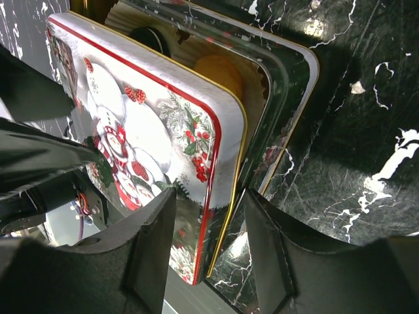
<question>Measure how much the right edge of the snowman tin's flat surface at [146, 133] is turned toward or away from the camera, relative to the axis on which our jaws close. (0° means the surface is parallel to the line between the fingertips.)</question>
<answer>41 degrees toward</answer>
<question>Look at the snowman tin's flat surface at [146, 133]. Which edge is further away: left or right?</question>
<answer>left</answer>
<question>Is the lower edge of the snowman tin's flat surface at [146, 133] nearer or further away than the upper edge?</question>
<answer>further away</answer>
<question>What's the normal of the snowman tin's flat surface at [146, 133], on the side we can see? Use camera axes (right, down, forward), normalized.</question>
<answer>(-0.67, 0.40, -0.63)</answer>
